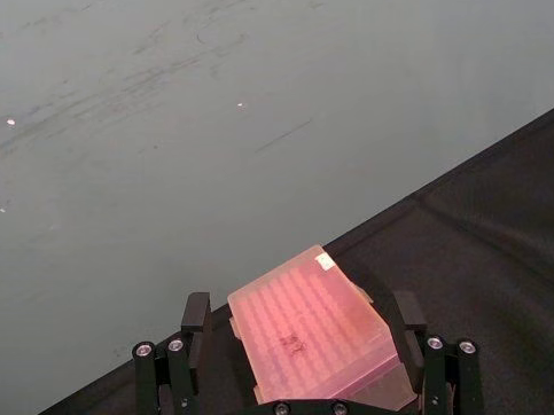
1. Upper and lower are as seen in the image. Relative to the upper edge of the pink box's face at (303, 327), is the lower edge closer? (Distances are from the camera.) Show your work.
Normal (right, down, forward): (-0.35, -0.80, -0.49)
Result: yes
